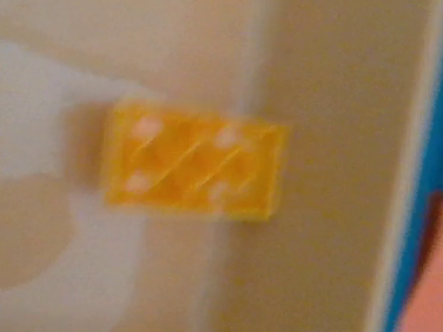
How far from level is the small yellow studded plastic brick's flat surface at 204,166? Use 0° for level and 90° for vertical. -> 2°
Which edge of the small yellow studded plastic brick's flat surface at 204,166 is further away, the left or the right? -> Right
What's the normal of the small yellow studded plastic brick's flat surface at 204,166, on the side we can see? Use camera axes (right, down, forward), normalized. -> x=0.57, y=0.09, z=-0.82
